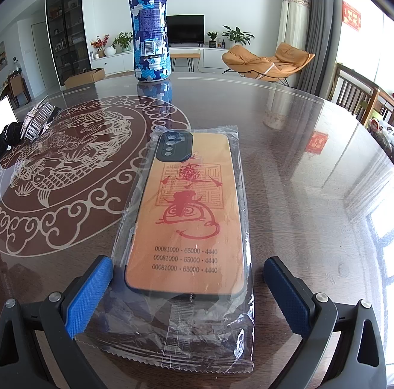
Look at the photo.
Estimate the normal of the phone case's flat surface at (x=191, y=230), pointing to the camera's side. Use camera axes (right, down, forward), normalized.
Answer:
(0.01, -0.63, -0.78)
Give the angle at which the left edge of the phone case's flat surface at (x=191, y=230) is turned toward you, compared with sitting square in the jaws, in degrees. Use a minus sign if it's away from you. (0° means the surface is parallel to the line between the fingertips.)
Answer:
-2
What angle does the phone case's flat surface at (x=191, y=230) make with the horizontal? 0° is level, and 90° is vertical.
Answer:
2°
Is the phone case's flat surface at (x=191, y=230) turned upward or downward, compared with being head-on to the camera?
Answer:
upward
